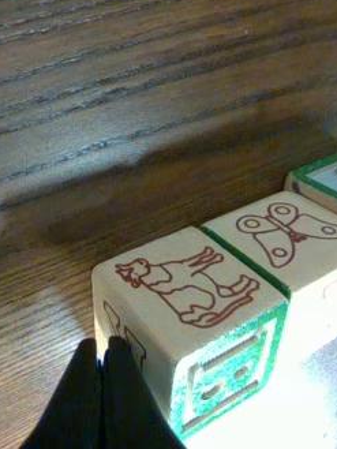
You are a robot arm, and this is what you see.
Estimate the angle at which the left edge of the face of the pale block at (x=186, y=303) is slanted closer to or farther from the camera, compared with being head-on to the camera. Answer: 5 degrees closer.
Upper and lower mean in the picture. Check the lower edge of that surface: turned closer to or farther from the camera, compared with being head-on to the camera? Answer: Closer.
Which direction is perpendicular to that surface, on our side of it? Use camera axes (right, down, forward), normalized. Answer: x=0.02, y=-0.81, z=-0.59
